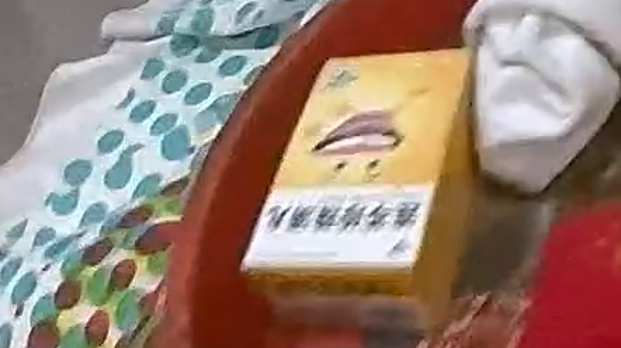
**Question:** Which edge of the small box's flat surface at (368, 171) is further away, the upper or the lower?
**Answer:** the upper edge

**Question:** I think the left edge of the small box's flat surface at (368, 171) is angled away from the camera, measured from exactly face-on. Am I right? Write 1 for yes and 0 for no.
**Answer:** 1

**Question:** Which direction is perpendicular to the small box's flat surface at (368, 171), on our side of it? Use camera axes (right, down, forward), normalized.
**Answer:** [-0.35, -0.68, -0.65]

